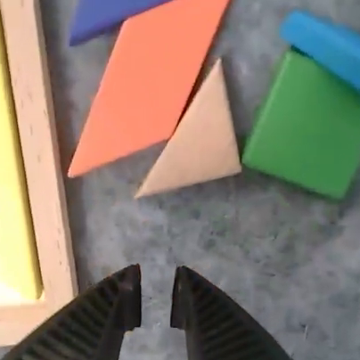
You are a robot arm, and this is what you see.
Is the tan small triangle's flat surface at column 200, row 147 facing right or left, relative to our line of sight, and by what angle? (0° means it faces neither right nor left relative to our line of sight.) Right by 7°.
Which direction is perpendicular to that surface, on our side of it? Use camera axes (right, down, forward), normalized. (0.07, 0.15, -0.99)
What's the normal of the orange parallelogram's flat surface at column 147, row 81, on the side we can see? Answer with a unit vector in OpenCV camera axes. (0.07, 0.16, -0.98)
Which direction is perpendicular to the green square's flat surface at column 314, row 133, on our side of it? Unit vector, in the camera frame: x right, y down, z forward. (0.02, 0.16, -0.99)
